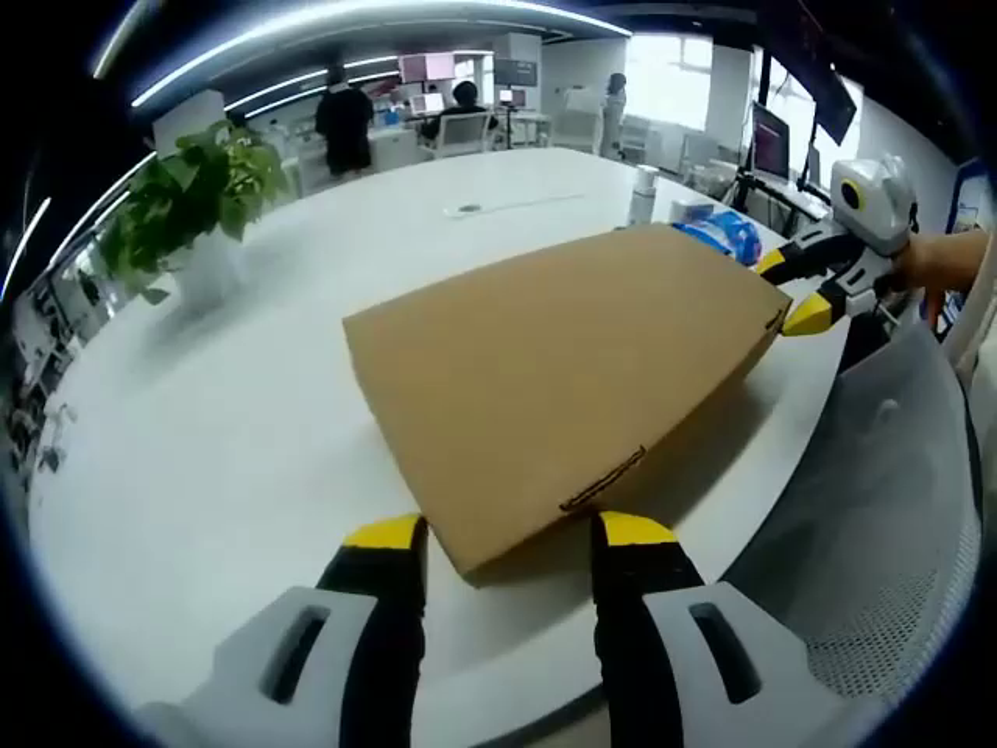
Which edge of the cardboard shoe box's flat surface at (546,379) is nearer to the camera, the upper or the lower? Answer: Lower.
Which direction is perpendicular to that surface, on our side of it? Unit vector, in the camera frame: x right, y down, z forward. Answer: x=-0.04, y=-0.68, z=-0.74
